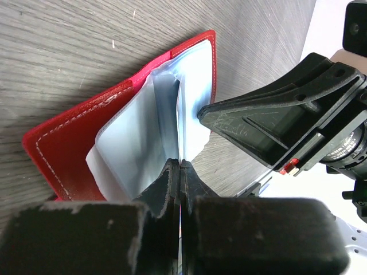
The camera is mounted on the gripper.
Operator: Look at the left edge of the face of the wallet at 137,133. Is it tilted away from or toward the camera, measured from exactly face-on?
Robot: Toward the camera.
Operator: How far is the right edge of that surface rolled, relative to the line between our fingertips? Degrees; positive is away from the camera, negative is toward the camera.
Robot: 52
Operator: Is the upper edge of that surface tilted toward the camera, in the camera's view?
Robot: Yes.
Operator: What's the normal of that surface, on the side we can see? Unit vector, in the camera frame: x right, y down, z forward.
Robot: [0.80, 0.22, -0.56]
